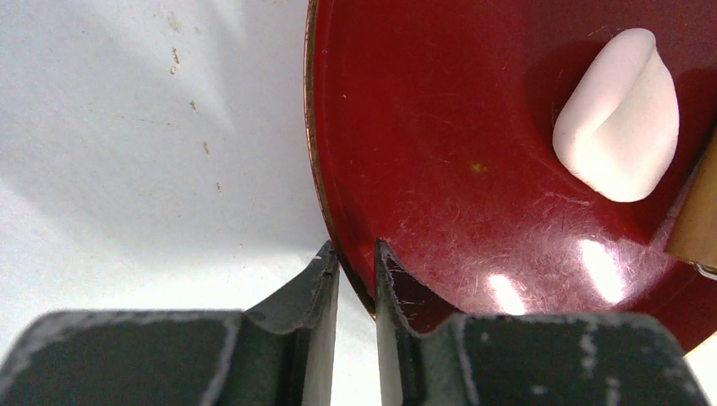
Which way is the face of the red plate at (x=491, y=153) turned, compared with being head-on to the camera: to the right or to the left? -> to the right
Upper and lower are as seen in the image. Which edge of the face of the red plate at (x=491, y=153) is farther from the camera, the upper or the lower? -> the lower edge
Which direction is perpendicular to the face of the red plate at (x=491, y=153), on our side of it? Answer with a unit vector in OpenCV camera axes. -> x=0.29, y=0.25, z=-0.92
